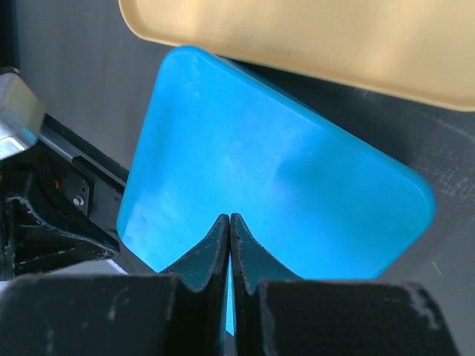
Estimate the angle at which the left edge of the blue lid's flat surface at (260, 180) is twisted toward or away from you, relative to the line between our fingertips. Away by 28 degrees
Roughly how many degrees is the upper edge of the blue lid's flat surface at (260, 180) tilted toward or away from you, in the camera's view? Toward by 19 degrees
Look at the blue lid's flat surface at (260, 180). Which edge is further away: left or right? Left
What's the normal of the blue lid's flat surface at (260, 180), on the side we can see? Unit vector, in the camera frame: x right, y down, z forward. x=-0.45, y=0.30, z=-0.84
